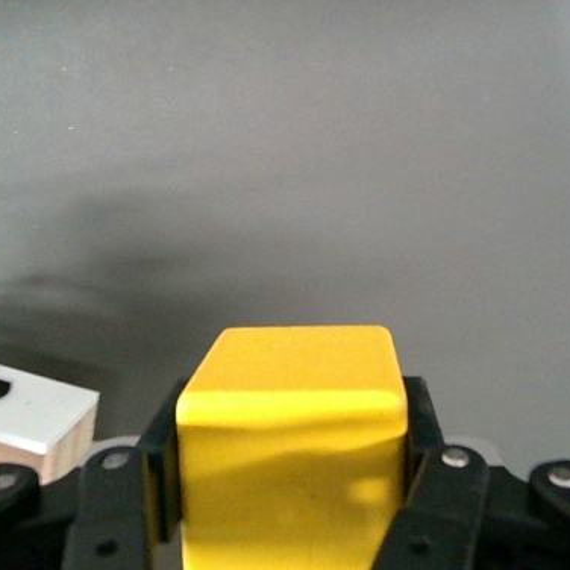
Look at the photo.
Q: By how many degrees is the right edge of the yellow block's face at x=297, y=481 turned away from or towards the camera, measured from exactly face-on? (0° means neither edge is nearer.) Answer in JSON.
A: {"direction": "towards", "degrees": 3}
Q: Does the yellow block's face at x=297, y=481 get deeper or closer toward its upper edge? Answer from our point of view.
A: closer
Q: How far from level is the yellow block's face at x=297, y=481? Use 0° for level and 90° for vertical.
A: 12°
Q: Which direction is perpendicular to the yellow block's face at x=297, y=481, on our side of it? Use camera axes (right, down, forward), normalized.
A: x=-0.08, y=0.21, z=-0.97
